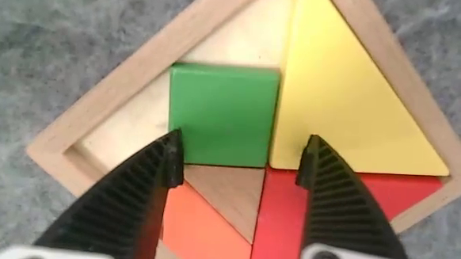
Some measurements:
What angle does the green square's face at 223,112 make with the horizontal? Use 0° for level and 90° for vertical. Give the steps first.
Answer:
Normal (right, down, forward): [0.09, 0.44, -0.89]
Up: [0.10, 0.45, -0.89]
Result: 1 degree.
